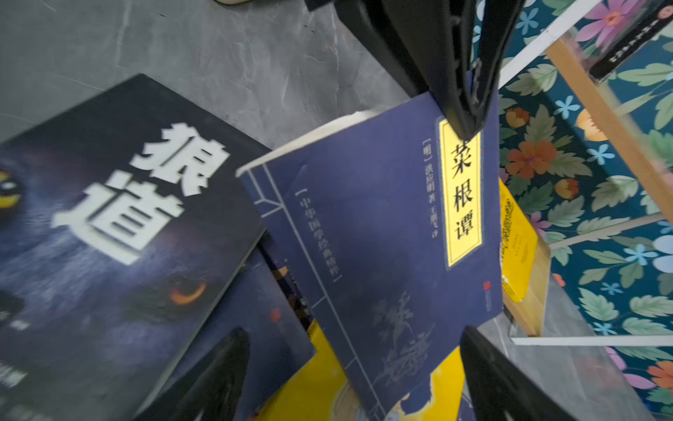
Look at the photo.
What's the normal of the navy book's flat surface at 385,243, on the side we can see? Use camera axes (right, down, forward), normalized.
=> x=0.44, y=0.31, z=-0.84
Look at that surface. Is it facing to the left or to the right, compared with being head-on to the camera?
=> To the right
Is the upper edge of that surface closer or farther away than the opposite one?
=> Closer
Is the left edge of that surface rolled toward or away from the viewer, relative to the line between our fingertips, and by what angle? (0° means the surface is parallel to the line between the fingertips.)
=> Toward the viewer by 29 deg
